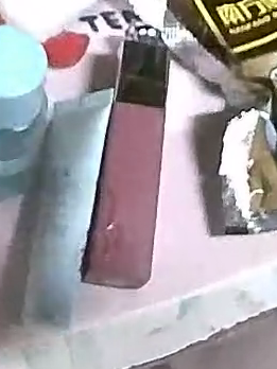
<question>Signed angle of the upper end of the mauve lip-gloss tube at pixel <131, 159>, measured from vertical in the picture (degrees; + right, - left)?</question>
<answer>7</answer>
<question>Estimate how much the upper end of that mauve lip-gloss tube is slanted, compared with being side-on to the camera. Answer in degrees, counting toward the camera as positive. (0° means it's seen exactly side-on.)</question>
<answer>-25</answer>
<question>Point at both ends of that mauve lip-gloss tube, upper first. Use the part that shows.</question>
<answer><147, 29> and <114, 287></answer>
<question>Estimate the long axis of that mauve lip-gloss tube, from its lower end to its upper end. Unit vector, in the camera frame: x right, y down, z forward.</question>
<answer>[0.10, -0.92, 0.37]</answer>
